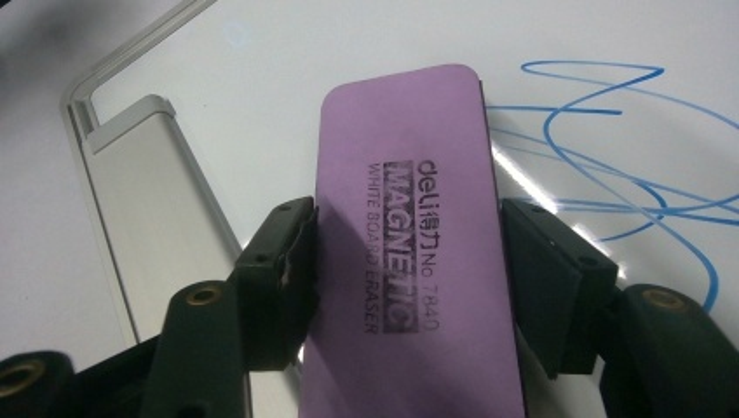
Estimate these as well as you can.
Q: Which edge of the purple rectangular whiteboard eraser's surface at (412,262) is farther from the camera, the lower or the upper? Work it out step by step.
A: Normal (right, down, forward): [-0.25, -0.32, -0.91]
Result: Upper.
